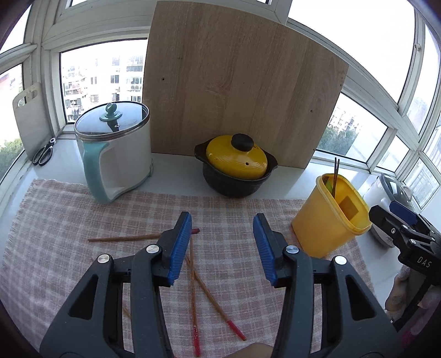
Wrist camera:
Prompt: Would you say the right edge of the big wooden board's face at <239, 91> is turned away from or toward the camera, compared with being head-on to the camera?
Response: Away from the camera

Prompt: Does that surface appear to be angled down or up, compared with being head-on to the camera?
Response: Down

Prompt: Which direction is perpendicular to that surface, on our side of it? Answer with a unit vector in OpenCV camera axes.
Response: x=0.13, y=0.65, z=-0.75

